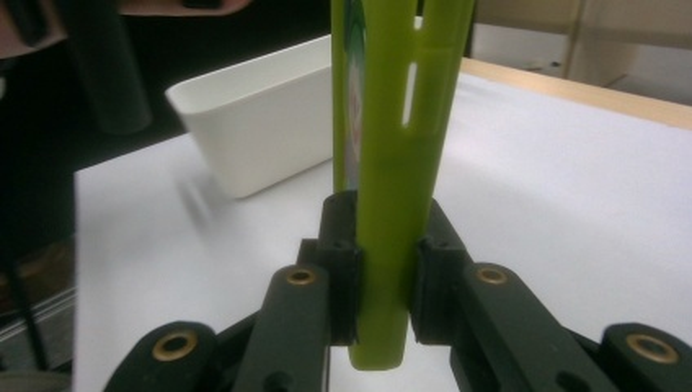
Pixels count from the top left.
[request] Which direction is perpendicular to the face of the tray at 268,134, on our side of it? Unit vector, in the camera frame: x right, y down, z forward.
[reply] x=0.51, y=0.48, z=-0.71
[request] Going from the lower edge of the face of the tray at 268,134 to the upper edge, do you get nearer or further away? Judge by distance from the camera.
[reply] nearer
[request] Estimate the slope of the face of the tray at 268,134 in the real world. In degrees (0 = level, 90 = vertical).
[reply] 89°
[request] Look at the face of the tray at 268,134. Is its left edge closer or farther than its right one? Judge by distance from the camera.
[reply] closer
